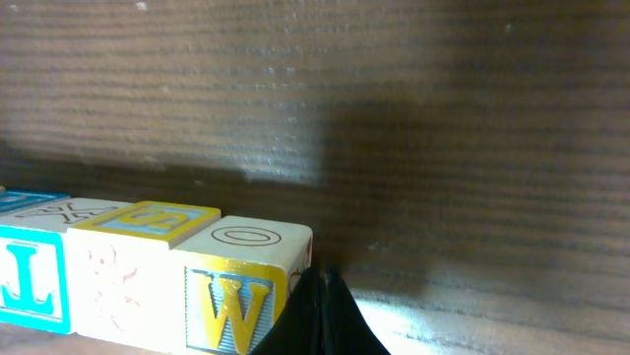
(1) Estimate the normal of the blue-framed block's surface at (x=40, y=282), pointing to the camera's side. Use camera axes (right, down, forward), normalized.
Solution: x=-0.21, y=0.14, z=-0.97
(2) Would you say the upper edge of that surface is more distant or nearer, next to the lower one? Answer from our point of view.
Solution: nearer
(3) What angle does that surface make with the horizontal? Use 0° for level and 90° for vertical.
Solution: 1 degree
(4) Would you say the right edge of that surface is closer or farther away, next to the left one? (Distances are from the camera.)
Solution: closer
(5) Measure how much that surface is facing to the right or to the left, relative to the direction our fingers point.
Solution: left by 13 degrees
